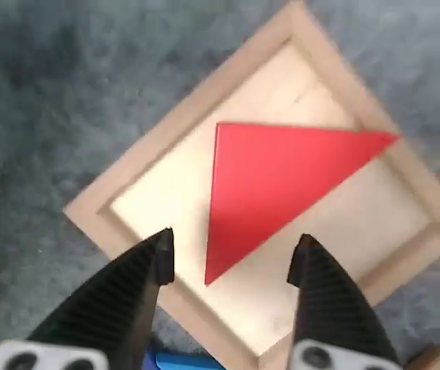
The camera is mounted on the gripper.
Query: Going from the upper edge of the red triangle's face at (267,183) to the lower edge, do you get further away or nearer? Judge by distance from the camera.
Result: further away
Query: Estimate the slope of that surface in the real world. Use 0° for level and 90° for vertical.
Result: 3 deg
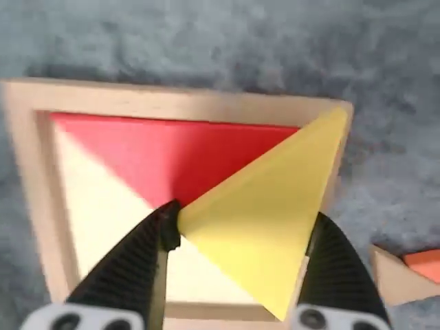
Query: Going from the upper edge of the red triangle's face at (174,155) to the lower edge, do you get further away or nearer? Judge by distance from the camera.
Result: further away
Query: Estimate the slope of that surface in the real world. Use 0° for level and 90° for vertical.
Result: 1 deg
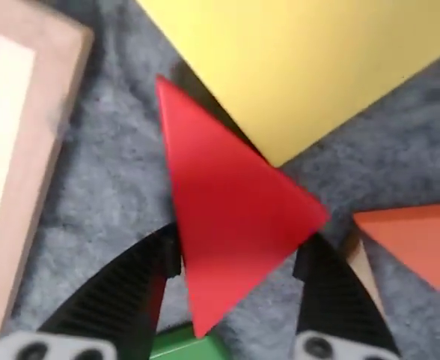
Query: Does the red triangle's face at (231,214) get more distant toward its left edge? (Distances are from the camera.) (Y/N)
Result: N
